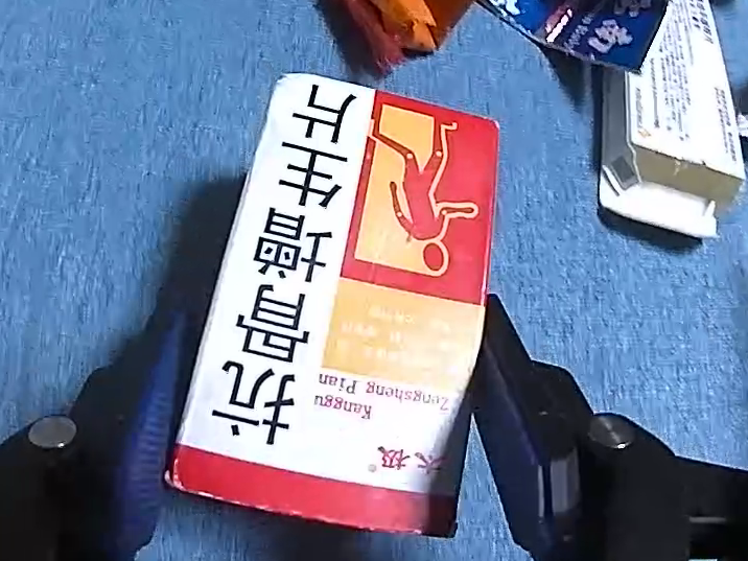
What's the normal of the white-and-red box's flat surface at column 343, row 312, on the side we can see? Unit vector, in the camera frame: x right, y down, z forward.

[0.20, -0.33, -0.92]

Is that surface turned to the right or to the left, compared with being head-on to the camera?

Right

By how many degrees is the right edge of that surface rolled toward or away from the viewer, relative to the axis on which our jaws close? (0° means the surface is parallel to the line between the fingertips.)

7° away

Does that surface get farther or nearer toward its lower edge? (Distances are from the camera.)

Nearer

